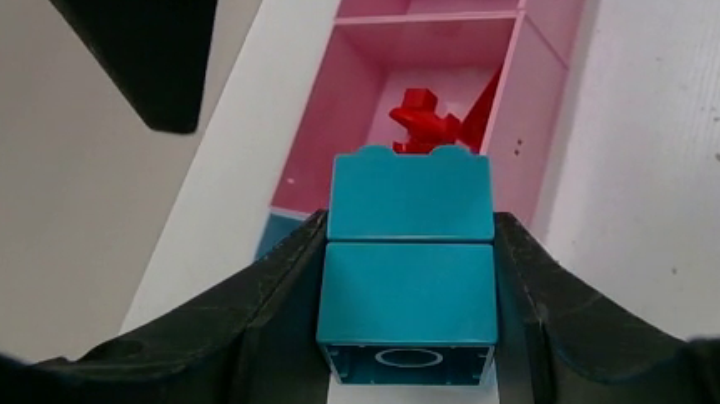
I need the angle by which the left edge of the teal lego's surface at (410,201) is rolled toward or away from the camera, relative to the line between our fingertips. 1 degree toward
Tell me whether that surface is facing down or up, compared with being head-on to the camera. up
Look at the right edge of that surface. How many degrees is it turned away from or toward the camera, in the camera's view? 1 degree toward
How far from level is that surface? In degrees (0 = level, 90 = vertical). 34 degrees
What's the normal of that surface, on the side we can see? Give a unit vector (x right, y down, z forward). x=-0.08, y=-0.45, z=-0.89
